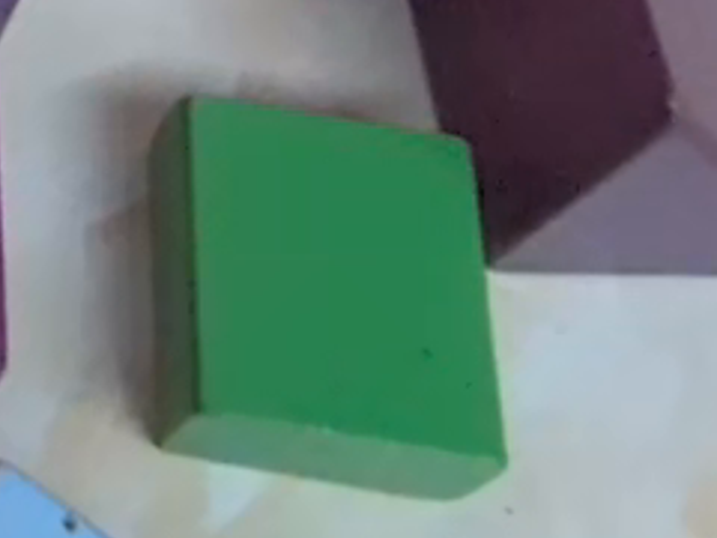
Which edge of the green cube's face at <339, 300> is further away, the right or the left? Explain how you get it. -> Normal (right, down, forward): x=0.32, y=-0.28, z=-0.90
Result: Right
